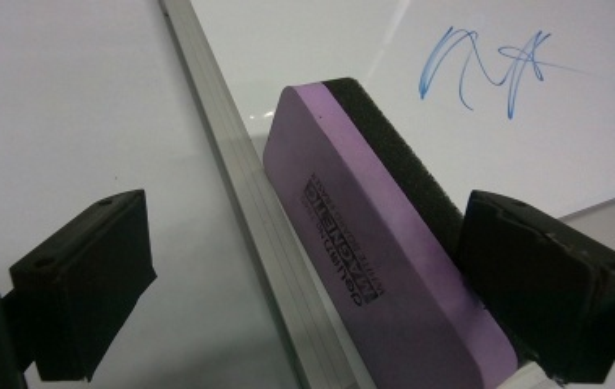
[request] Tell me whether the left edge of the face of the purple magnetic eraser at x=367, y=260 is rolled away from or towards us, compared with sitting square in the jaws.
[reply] Away.
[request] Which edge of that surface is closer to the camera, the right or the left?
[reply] Right.
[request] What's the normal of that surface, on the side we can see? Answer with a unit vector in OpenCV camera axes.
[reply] (-0.80, 0.23, -0.56)
